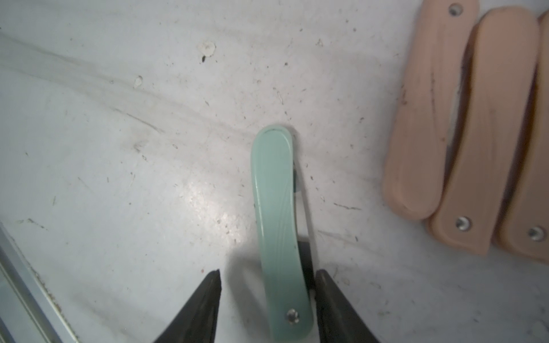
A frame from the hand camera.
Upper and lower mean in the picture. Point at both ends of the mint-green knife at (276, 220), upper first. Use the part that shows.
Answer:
(266, 126) and (290, 340)
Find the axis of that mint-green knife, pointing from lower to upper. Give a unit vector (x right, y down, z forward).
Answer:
[-0.12, -0.99, 0.08]
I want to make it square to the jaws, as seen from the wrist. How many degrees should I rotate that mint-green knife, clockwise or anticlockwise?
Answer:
Turn it clockwise by 8°
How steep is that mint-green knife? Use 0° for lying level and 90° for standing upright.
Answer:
0°
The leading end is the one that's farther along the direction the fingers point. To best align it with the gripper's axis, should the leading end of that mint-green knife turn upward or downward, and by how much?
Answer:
Turn it down by 59°
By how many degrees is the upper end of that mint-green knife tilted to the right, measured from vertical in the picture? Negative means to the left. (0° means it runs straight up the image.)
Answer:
-6
